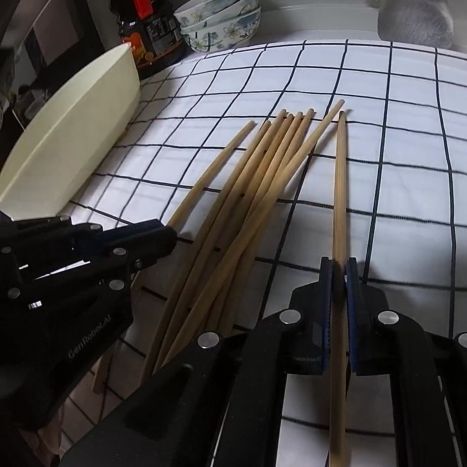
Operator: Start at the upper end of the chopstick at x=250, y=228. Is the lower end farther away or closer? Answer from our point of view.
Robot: Closer
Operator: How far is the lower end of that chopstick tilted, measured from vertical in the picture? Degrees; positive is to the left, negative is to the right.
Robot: 33
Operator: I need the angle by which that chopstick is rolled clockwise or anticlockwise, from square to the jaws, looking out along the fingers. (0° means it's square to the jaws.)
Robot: Clockwise by 33°
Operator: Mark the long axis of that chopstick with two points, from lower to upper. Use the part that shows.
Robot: x=172, y=362 and x=343, y=100
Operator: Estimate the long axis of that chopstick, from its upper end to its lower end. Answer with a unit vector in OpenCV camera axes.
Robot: x=-0.55, y=0.80, z=-0.24
